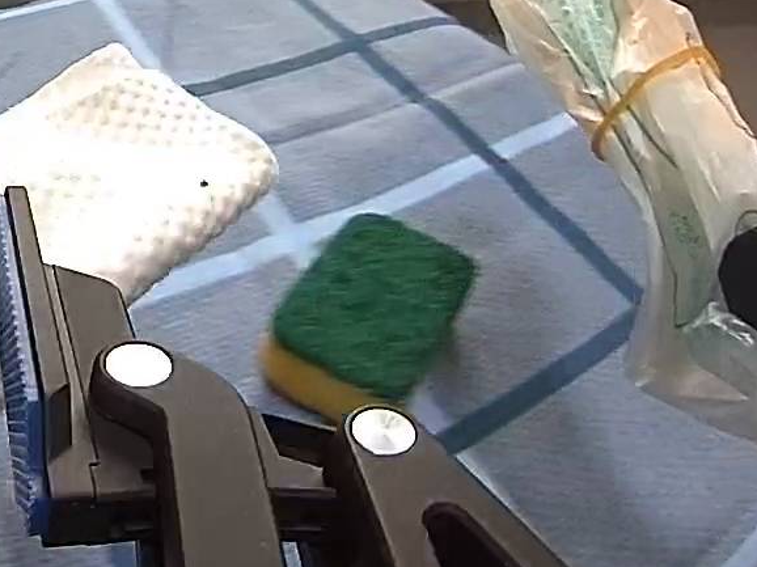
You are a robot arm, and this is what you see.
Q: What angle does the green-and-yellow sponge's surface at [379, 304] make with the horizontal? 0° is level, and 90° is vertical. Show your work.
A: Normal (right, down, forward): (0.19, -0.65, -0.74)
Up: (0.19, -0.66, -0.73)
Result: 1°.
